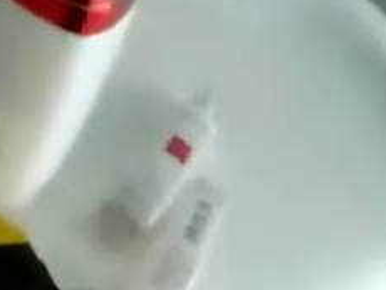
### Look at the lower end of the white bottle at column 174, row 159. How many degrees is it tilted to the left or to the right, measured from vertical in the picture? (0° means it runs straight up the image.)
left by 35°

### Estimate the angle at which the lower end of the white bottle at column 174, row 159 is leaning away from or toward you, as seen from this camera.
toward by 46°

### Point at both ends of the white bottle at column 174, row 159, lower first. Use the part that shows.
column 128, row 218 and column 214, row 95

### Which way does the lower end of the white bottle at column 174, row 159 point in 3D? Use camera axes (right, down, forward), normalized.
(-0.38, 0.56, -0.74)

